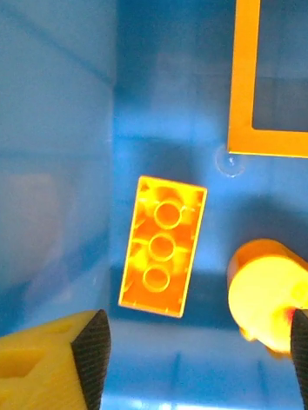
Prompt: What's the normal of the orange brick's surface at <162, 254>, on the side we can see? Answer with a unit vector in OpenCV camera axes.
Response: x=-0.16, y=0.12, z=-0.98

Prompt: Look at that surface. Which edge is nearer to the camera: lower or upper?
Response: Upper

